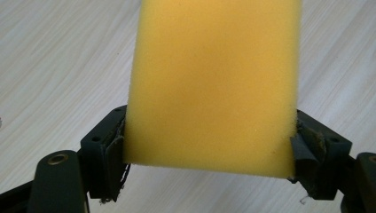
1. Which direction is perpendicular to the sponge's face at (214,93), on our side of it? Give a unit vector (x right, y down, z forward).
x=-0.07, y=-0.06, z=-1.00
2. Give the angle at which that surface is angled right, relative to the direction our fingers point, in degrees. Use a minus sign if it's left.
-4
